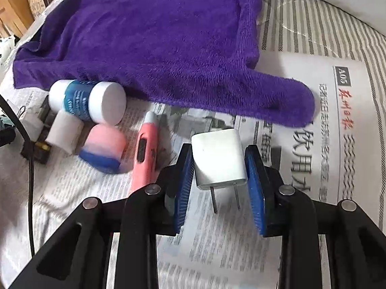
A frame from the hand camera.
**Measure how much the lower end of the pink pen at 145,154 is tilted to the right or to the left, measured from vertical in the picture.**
9 degrees left.

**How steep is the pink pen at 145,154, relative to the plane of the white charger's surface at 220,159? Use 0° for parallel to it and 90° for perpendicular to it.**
8 degrees.

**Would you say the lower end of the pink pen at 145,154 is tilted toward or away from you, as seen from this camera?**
Toward.

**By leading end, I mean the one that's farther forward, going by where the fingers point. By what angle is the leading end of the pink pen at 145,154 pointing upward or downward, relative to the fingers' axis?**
38 degrees up.

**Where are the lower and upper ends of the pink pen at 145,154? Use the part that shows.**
140,196 and 153,112

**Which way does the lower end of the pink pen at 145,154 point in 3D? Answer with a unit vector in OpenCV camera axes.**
[-0.06, 0.91, -0.41]

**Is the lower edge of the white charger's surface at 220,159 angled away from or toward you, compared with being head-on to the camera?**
Toward.

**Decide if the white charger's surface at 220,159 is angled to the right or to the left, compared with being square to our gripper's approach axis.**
Left.

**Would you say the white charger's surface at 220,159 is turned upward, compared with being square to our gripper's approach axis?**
Yes.

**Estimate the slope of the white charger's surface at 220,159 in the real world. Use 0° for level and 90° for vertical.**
5 degrees.

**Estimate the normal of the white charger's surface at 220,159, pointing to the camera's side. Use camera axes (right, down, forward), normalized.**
[-0.25, -0.28, -0.93]

